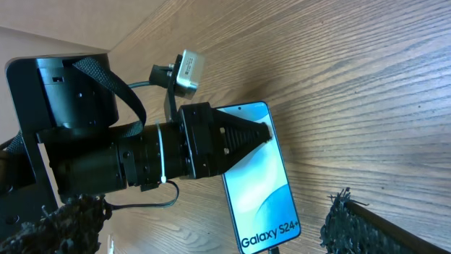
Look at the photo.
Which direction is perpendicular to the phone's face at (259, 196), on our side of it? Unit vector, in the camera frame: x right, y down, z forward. [0.23, -0.22, -0.95]
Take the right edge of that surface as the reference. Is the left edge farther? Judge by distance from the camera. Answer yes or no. no
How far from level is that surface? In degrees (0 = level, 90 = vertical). 60°
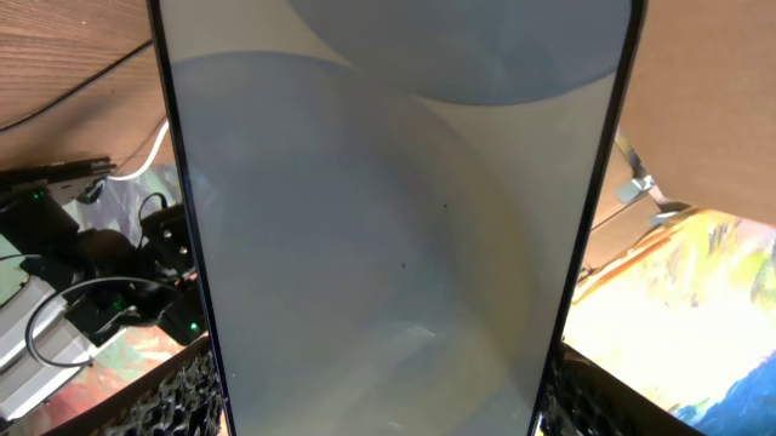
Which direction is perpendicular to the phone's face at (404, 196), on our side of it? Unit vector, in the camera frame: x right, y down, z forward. [-0.05, 0.36, -0.93]
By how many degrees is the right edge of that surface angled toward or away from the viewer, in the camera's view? 1° toward
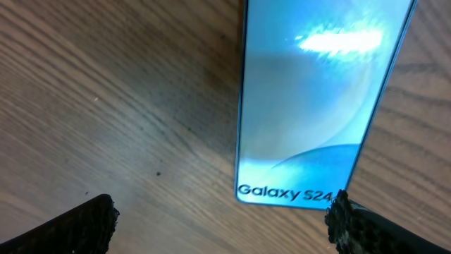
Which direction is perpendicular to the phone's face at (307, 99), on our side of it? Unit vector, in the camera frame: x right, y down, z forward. [-0.12, 0.47, -0.87]
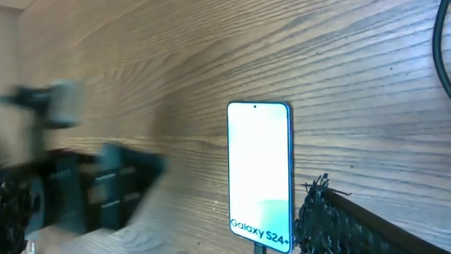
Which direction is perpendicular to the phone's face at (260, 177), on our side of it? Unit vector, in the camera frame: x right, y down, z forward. [-0.58, 0.12, -0.81]
